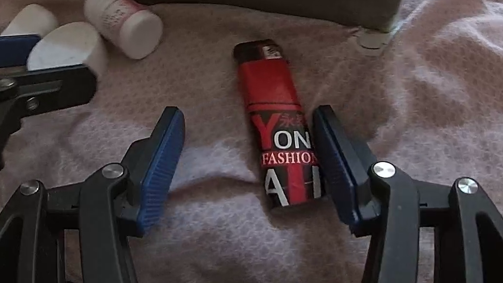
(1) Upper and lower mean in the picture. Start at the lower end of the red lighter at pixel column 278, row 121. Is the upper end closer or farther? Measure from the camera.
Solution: Farther.
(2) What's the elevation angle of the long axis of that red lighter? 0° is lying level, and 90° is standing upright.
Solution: 0 degrees.
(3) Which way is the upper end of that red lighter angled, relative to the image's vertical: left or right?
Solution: Left.
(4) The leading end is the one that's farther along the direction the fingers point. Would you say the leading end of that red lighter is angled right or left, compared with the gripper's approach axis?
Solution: Left.
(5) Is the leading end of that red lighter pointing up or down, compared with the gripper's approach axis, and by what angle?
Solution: Up by 36 degrees.
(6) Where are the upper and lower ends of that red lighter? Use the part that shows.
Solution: column 255, row 39 and column 300, row 203
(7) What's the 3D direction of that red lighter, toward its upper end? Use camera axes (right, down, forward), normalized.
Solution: x=-0.21, y=-0.92, z=0.32
